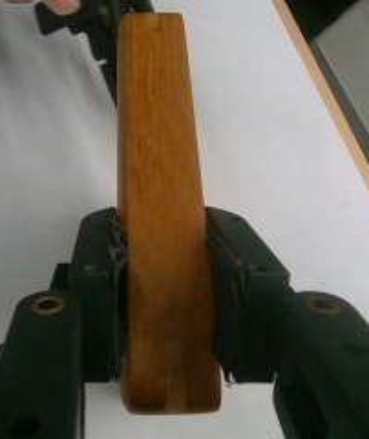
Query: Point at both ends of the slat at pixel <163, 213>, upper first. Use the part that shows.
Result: <149, 11> and <176, 414>
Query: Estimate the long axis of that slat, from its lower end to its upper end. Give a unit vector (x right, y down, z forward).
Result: (-0.08, -0.96, 0.26)
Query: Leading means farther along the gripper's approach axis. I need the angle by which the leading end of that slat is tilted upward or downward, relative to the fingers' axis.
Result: Upward by 56°
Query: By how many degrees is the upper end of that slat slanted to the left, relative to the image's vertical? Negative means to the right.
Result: 4
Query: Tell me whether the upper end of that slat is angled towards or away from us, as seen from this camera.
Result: Away from us
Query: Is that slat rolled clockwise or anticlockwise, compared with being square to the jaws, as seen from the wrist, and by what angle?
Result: Anticlockwise by 3°
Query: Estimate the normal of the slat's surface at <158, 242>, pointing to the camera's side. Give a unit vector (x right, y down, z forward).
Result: (0.21, -0.27, -0.94)
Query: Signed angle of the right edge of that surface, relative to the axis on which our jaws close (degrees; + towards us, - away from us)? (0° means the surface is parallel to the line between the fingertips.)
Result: -4
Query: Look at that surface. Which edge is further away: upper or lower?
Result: The upper edge
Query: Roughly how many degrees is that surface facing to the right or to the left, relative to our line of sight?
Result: To the right by 9°
